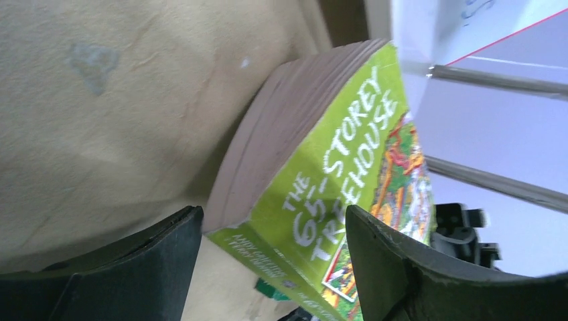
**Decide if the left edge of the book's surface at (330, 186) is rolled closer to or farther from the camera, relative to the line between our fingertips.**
closer

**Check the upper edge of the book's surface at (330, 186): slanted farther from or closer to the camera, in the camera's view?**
closer

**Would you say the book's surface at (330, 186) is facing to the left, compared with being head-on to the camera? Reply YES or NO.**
NO

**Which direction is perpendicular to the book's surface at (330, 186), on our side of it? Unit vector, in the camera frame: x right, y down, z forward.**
(0.64, 0.11, -0.76)

